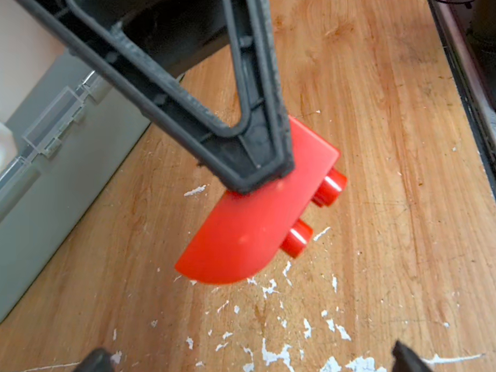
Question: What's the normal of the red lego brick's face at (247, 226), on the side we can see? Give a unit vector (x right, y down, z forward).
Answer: [-0.28, -0.07, -0.96]

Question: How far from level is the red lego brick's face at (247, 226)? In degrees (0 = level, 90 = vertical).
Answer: 29°

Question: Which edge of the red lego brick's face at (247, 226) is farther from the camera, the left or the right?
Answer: left

